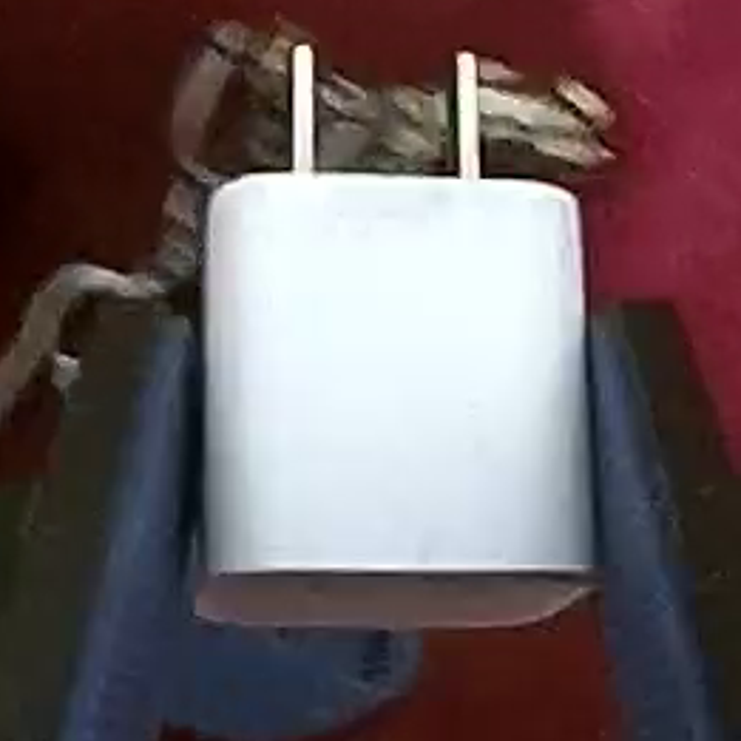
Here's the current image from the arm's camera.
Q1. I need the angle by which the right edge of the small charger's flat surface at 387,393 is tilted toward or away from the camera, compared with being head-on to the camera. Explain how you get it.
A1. Normal (right, down, forward): x=0.06, y=-0.14, z=-0.99
Result: away by 4 degrees

